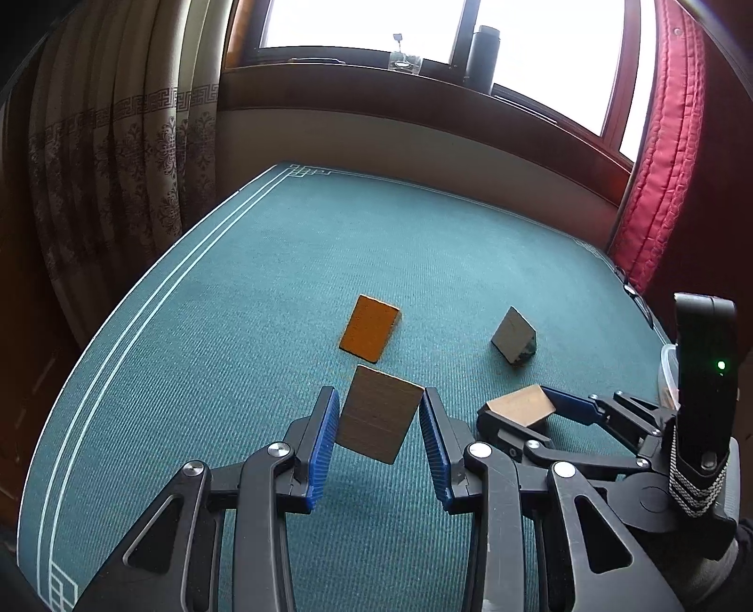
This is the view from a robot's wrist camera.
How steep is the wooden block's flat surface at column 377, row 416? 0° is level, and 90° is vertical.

50°

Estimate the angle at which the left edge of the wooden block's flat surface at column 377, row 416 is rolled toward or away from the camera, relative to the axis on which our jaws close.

away by 11°

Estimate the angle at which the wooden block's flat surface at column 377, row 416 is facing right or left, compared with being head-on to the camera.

left by 11°

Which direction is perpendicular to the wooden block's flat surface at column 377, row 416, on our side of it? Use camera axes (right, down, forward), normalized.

(-0.18, -0.05, -0.98)

